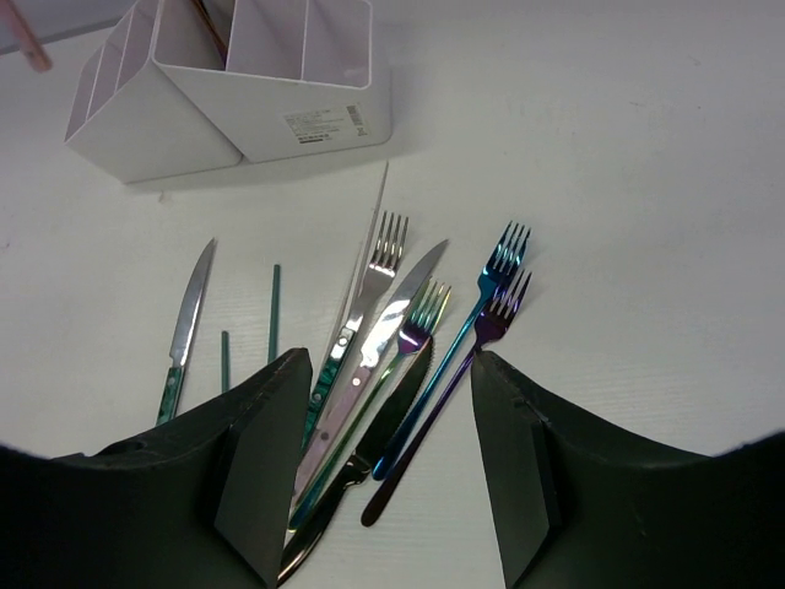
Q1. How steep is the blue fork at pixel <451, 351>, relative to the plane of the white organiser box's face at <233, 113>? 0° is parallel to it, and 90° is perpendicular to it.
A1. 58 deg.

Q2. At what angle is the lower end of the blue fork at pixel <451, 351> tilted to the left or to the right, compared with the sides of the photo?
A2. To the left by 30 deg.

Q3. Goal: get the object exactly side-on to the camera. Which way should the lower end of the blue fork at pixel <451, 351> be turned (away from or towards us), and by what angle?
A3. Turn it away from us by 7 deg.

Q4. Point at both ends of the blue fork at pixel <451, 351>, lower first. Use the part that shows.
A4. <376, 480> and <524, 225>

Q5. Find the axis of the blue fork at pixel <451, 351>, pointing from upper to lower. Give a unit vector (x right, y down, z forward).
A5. (-0.52, 0.84, -0.14)

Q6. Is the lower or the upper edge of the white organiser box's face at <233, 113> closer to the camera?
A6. The upper edge.

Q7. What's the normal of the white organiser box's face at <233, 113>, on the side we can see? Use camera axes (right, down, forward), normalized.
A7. (0.00, 0.95, -0.30)

